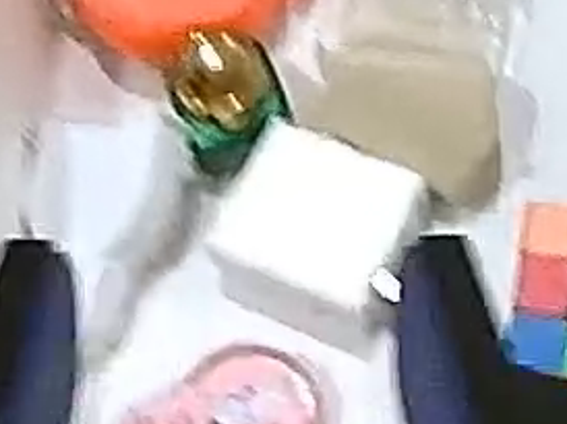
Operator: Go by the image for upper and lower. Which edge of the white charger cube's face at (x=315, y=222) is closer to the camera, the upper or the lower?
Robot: Lower.
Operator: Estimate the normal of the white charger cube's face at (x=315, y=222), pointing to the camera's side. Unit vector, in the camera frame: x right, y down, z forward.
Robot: (-0.12, -0.37, -0.92)
